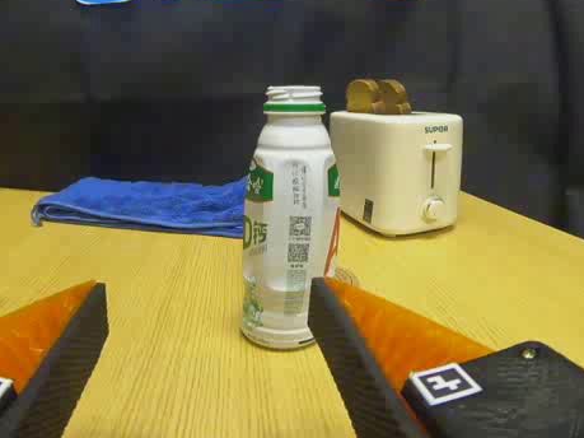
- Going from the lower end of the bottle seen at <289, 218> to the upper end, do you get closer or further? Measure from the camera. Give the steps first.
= Ends: upper <302, 86>; lower <266, 349>
Axis, lower to upper (right, down, forward): (0.10, -0.95, -0.29)
Result: closer
